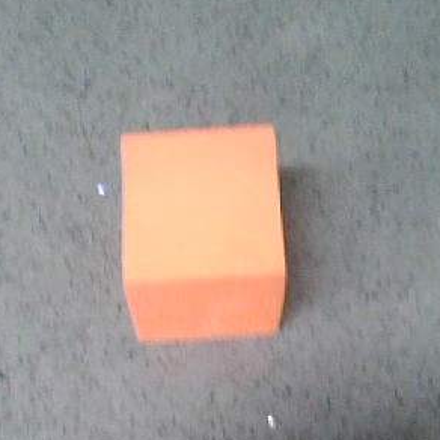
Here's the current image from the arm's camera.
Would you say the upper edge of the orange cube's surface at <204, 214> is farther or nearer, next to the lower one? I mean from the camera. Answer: Farther
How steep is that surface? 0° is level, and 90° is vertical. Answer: 1 deg
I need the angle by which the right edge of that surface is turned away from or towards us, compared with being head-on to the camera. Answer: Towards by 2 deg
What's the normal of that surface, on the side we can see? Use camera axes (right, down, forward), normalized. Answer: (-0.01, -0.50, -0.87)
